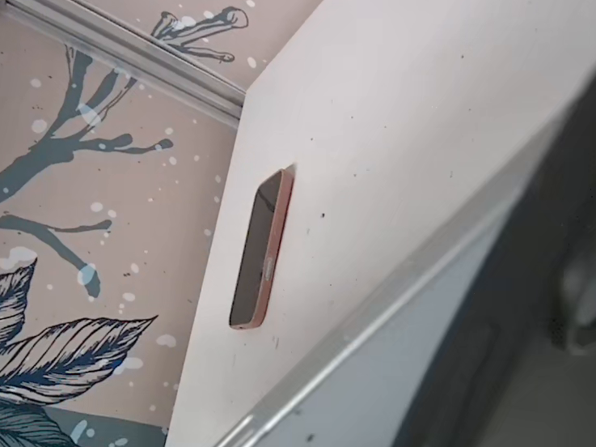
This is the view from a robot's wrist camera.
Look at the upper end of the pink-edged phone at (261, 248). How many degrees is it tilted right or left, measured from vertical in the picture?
right by 12 degrees

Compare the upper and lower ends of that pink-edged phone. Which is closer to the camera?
lower

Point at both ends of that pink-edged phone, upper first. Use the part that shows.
(280, 163) and (243, 330)

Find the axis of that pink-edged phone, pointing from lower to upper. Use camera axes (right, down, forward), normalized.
(0.22, -0.93, 0.29)

